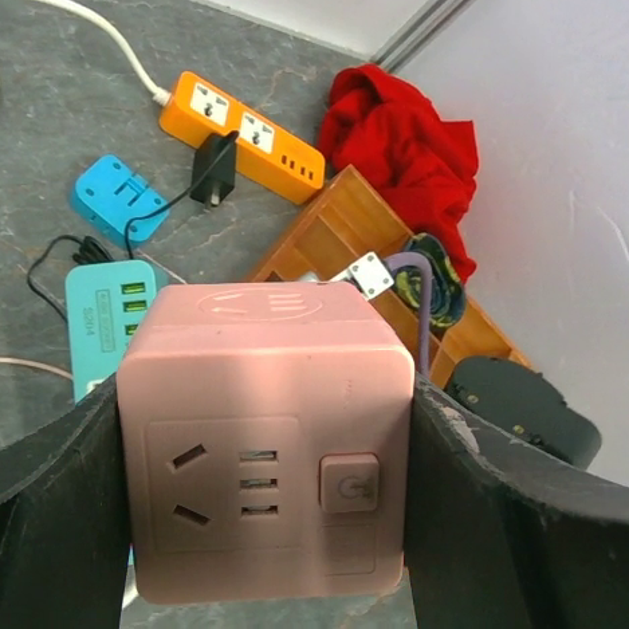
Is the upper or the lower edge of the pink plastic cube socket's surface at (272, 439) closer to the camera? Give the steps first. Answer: Normal (right, down, forward): [0.11, 0.25, -0.96]
Result: The upper edge.
